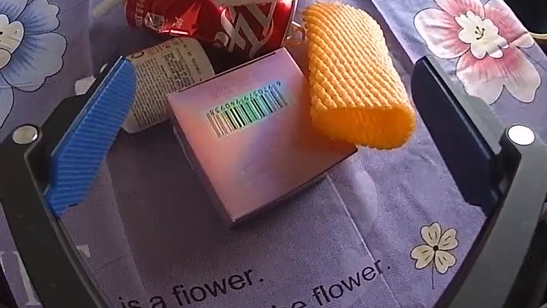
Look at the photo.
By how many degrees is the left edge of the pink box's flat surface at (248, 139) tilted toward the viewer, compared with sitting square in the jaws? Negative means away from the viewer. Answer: 9
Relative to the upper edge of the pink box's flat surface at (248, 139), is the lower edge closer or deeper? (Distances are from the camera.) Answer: Closer
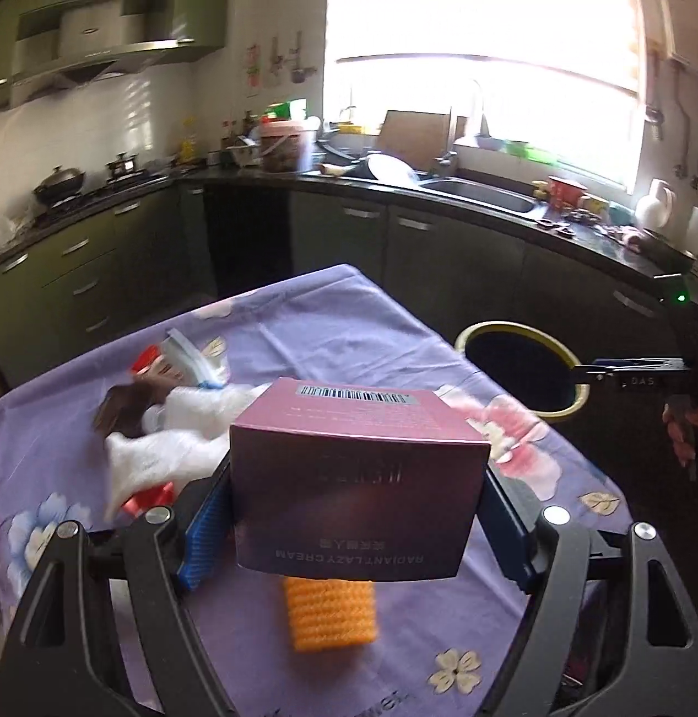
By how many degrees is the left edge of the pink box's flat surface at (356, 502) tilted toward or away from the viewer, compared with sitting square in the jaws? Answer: Toward by 1°
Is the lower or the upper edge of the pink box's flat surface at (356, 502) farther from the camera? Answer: Lower
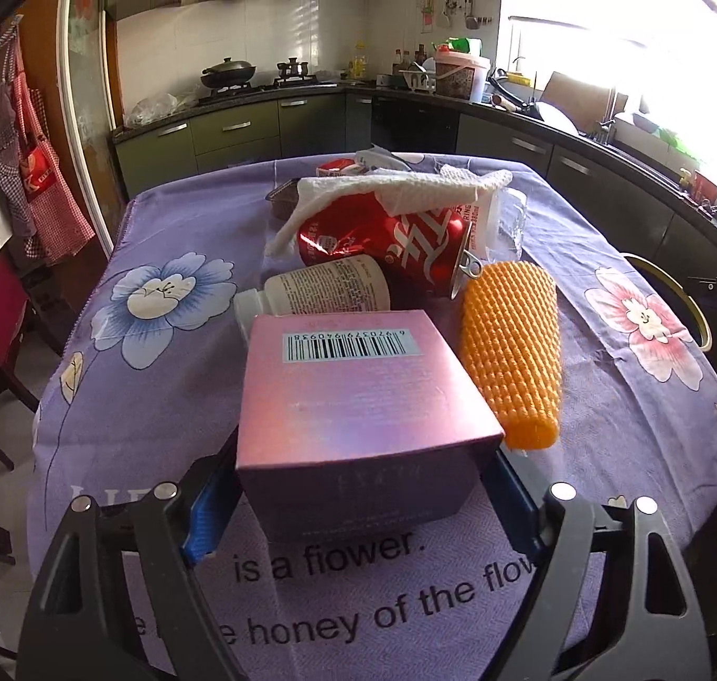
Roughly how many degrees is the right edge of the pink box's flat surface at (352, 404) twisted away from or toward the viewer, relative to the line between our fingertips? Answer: Away by 2°
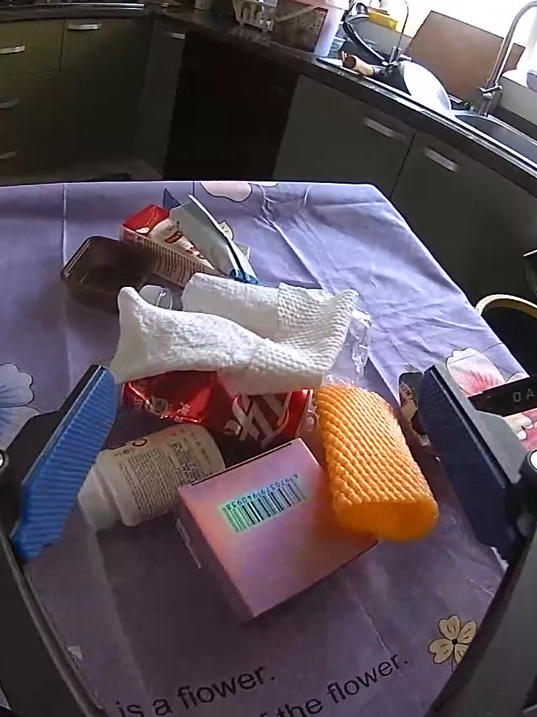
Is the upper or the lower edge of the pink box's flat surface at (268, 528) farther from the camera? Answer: Upper
